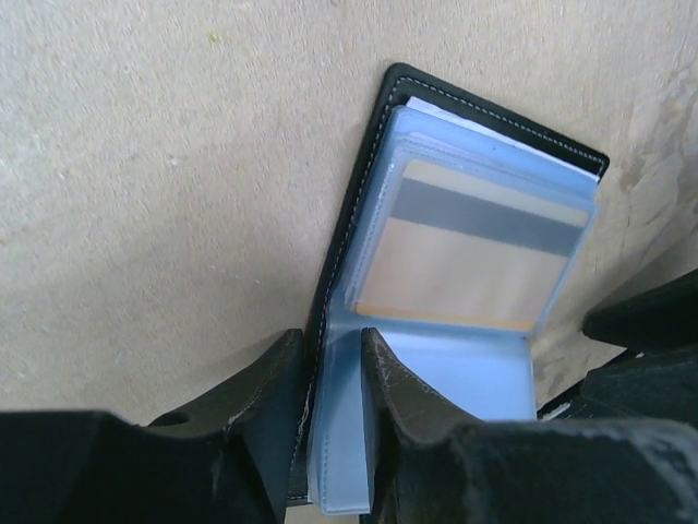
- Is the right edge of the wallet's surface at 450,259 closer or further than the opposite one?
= further
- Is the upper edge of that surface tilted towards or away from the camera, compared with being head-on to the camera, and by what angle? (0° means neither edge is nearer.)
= towards by 27°
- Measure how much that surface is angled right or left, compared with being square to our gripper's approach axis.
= right by 20°
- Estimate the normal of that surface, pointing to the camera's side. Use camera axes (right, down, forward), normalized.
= (0.32, 0.39, -0.86)
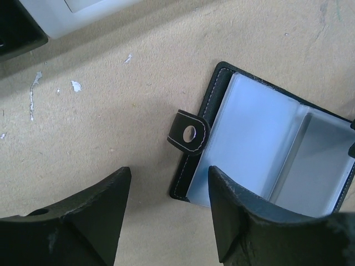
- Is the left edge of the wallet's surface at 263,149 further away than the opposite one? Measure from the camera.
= no
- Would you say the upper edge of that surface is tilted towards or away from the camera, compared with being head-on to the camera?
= towards
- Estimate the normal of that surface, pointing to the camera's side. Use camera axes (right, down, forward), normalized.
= (0.18, 0.20, -0.96)
